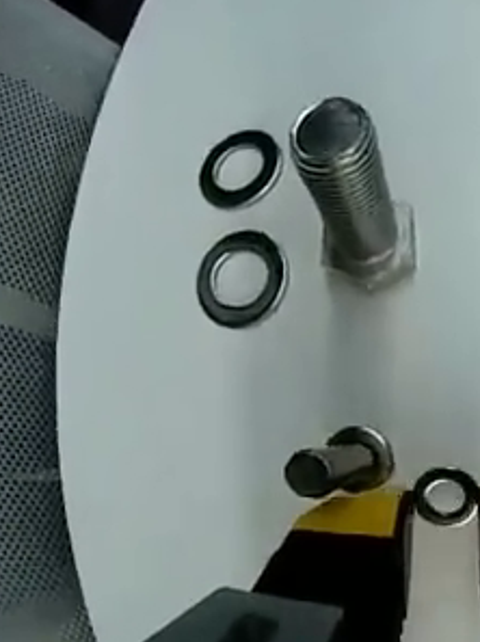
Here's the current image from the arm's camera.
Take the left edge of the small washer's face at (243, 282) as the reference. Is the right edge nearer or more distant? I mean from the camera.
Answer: Nearer.
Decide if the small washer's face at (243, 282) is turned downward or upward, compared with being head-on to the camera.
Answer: Upward.
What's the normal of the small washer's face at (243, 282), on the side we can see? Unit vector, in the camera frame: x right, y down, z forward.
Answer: [-0.43, -0.23, -0.88]
